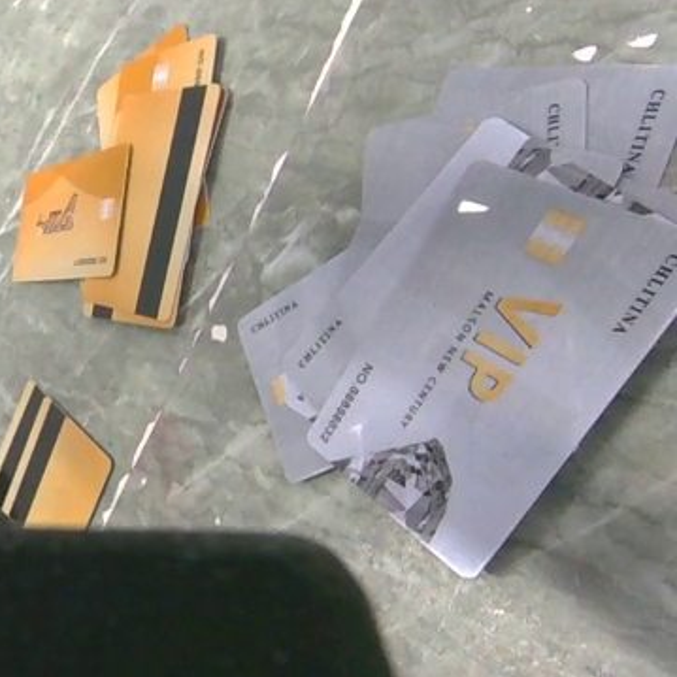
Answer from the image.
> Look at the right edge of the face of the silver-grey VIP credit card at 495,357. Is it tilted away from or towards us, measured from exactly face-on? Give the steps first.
Normal (right, down, forward): [-0.61, -0.13, -0.78]
Result: Towards.
